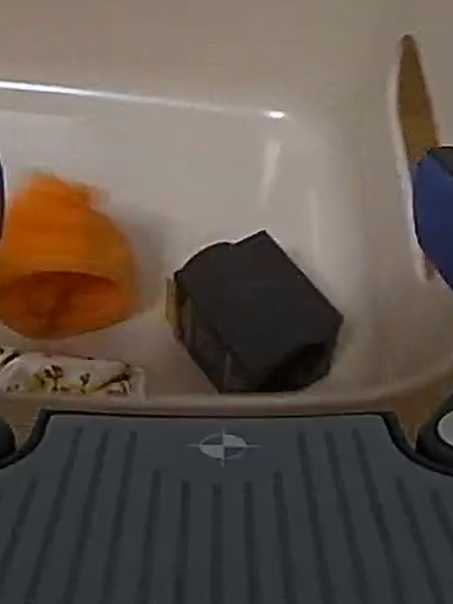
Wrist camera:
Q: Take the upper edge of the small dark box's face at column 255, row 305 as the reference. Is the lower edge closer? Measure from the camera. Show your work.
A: Normal (right, down, forward): x=0.00, y=-0.53, z=-0.85
Result: Yes
